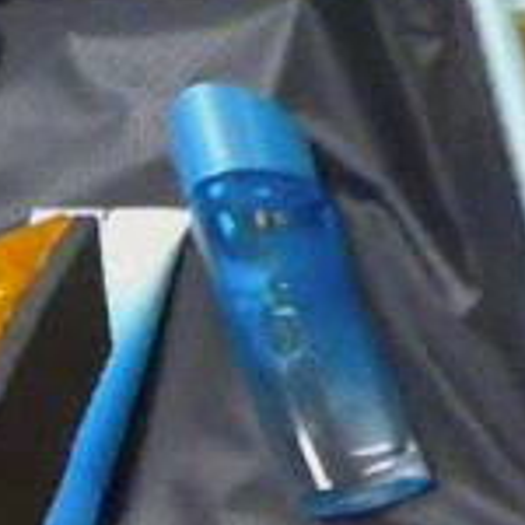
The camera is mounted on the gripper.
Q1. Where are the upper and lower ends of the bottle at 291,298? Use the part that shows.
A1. 216,81 and 374,508

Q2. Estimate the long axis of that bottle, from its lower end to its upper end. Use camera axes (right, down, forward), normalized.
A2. [-0.25, -0.89, 0.38]

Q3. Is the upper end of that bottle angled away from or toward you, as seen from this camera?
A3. Away.

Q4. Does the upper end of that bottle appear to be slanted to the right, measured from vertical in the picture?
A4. No.

